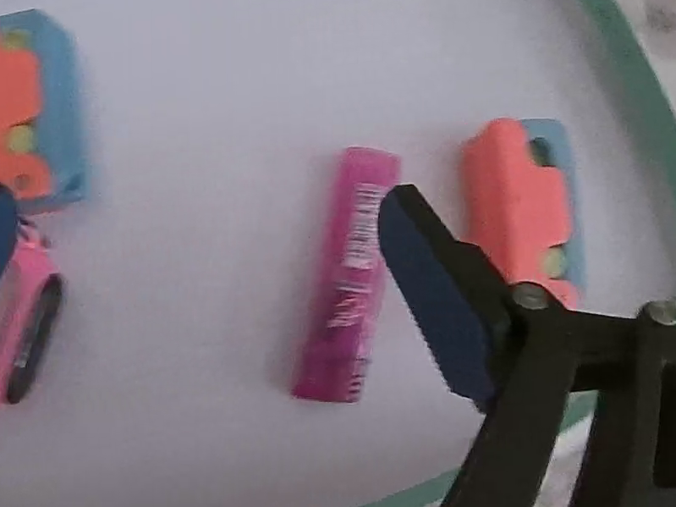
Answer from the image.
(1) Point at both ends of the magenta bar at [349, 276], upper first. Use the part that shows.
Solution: [362, 147] and [328, 403]
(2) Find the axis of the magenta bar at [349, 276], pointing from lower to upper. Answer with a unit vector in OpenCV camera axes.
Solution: (0.10, -0.99, 0.12)
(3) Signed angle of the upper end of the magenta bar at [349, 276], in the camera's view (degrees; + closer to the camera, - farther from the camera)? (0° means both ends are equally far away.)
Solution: -5
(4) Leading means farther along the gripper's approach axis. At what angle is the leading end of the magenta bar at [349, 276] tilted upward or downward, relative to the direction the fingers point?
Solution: 47° up
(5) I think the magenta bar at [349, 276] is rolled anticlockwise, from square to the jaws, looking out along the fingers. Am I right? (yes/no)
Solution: no
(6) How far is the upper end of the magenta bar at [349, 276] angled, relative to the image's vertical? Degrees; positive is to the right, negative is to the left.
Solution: 8
